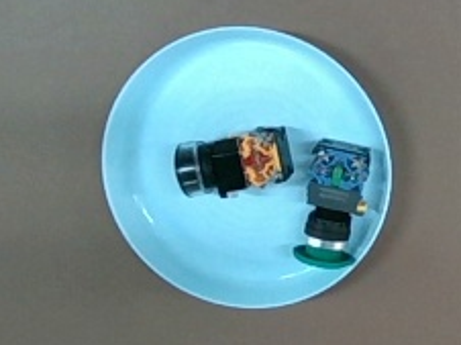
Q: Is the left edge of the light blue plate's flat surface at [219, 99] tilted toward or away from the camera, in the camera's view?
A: away from the camera
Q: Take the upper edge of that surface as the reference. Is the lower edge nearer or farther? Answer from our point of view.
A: farther
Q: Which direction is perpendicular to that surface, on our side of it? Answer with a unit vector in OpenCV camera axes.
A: (-0.29, 0.22, -0.93)
